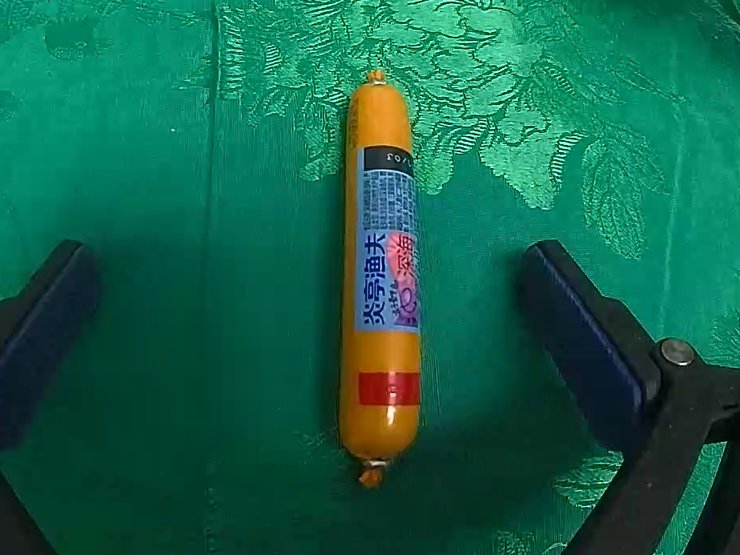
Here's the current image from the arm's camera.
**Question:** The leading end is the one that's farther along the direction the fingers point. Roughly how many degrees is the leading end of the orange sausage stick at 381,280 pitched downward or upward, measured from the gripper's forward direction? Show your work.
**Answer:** Ends: upper 374,71; lower 378,486
Axis, lower to upper (right, down, forward): x=-0.01, y=-0.97, z=0.25
Fingers: x=-0.13, y=-0.58, z=0.80
Result: Up by 40 deg.

